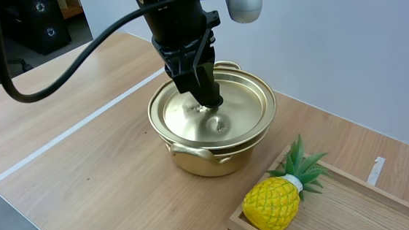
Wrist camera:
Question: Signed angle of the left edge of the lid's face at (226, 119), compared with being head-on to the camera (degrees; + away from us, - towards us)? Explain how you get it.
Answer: Normal (right, down, forward): x=-0.07, y=-0.77, z=-0.63
Result: 1

